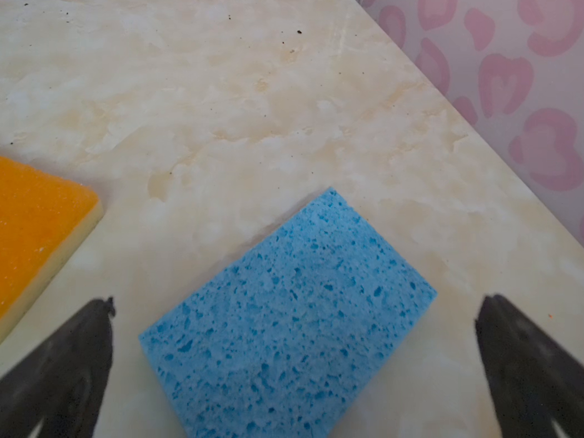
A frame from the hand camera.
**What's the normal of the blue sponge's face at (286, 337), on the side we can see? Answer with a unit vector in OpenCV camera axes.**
(0.11, -0.51, -0.85)

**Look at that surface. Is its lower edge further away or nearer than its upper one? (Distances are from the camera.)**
nearer

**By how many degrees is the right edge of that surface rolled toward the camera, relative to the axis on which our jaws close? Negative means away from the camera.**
-6

